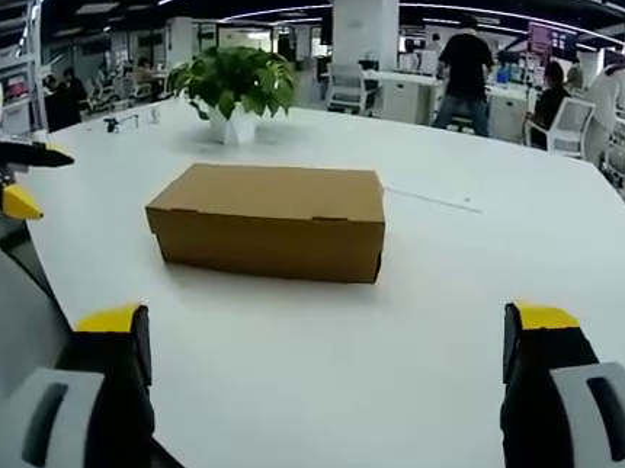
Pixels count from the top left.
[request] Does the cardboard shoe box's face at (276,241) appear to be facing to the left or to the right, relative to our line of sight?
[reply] To the left.
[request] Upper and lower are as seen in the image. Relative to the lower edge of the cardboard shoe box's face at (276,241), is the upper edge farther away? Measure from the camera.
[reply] No.
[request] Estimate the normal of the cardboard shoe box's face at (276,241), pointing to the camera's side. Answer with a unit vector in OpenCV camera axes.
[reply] [-0.11, 0.58, -0.81]
